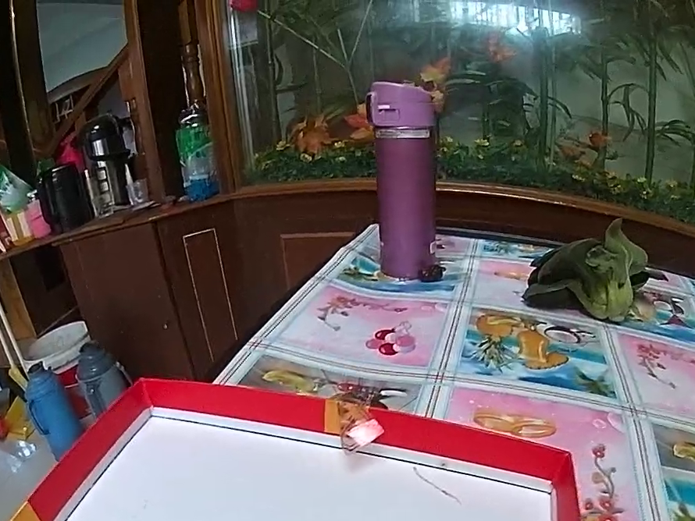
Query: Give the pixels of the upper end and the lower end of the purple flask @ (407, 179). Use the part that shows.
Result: (403, 81) and (410, 278)
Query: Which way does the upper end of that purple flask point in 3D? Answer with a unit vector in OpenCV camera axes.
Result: x=-0.07, y=-0.95, z=-0.30
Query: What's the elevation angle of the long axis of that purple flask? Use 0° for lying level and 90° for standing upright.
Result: 87 degrees
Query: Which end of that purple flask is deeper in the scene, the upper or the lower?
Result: lower
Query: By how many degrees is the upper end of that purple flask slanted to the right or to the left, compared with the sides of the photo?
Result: left by 2 degrees
